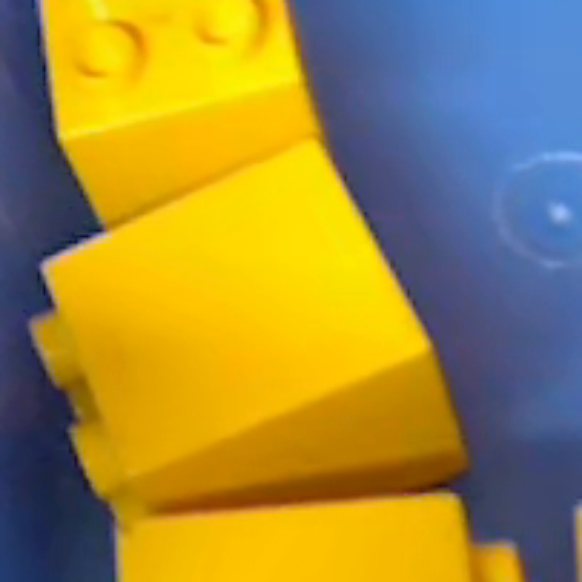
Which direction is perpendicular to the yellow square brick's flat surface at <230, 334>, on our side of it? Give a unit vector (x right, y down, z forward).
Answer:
x=-0.18, y=-0.45, z=-0.87
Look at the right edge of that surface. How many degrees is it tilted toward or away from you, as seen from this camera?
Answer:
13 deg toward me
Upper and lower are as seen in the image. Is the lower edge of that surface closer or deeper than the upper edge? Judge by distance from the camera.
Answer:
closer
